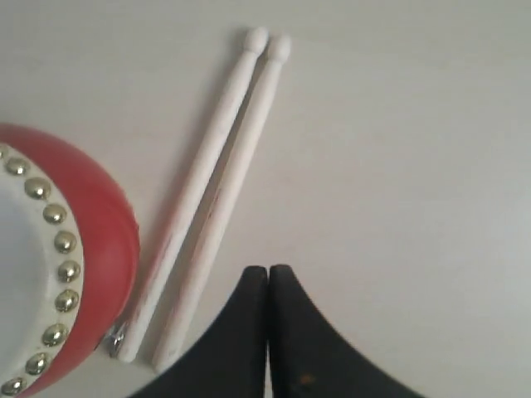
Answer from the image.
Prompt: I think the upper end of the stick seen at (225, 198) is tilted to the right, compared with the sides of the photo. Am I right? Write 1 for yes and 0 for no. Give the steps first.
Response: Ends: upper (285, 35); lower (161, 372)
Result: 1

